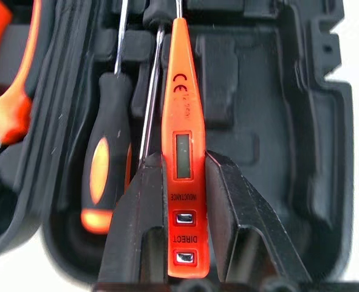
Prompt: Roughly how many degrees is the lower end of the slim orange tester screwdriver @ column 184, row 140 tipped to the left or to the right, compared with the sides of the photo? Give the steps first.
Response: Ends: lower column 190, row 277; upper column 178, row 0
Result: Right by 2°.

